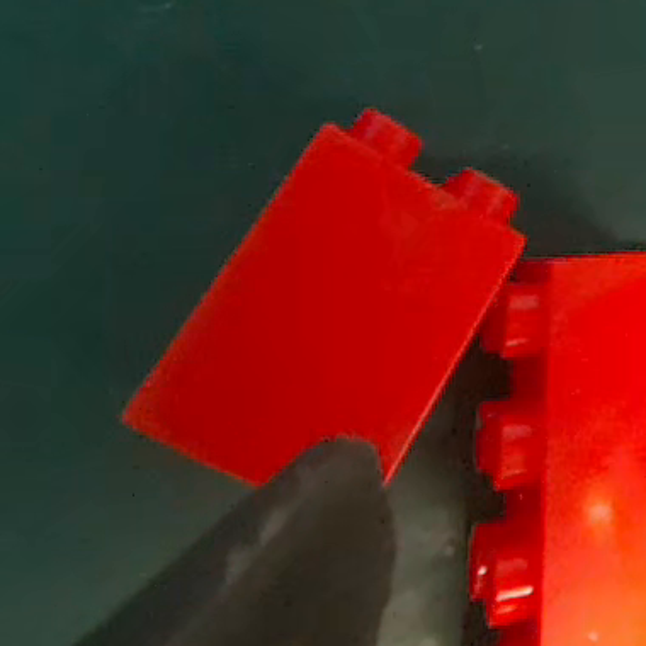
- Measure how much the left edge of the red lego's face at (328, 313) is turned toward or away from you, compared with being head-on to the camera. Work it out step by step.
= Normal (right, down, forward): x=0.01, y=0.08, z=-1.00
Result: 1 degree toward me
